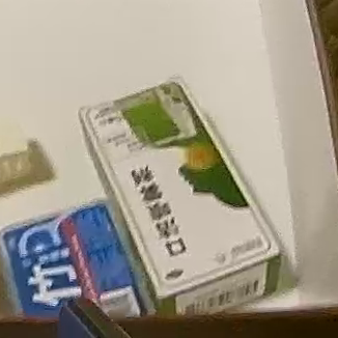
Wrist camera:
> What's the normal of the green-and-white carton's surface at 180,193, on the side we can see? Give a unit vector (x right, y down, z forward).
x=-0.04, y=-0.63, z=-0.78
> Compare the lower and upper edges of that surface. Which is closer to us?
lower
